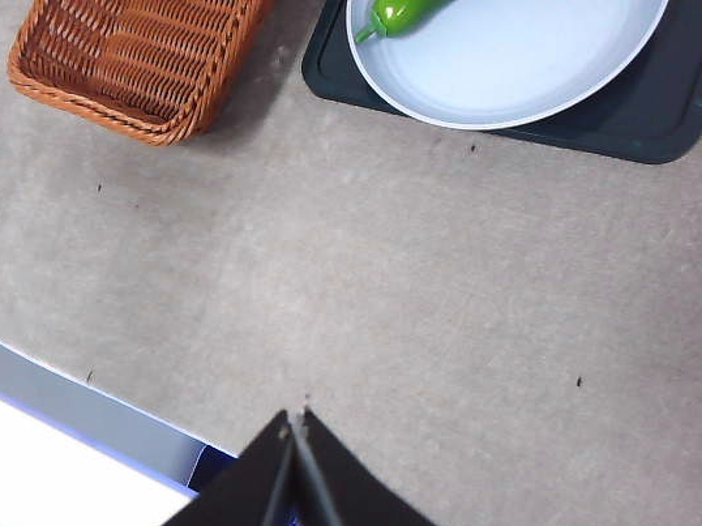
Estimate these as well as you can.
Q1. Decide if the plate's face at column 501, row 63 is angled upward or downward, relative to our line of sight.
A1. Up

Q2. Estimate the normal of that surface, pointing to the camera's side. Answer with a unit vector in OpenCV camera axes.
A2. [-0.25, -0.27, -0.93]

